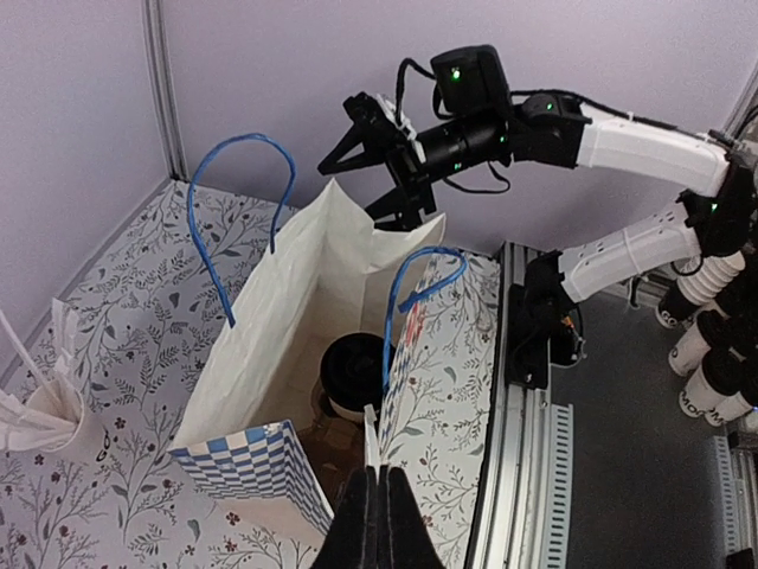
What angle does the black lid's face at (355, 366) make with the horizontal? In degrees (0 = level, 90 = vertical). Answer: 7 degrees
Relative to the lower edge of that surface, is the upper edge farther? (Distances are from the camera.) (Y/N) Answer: Y
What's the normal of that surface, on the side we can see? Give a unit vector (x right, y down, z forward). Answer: [0.04, -0.58, -0.81]
